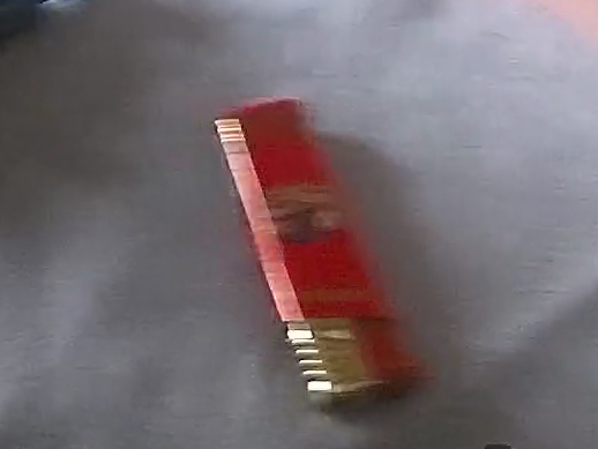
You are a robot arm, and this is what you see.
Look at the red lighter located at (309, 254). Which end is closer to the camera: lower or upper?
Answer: Lower.
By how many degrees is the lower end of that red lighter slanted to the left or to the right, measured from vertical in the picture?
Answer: 22 deg right.
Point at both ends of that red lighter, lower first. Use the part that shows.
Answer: (373, 403) and (251, 102)
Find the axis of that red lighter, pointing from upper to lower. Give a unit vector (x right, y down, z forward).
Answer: (0.32, 0.77, -0.55)
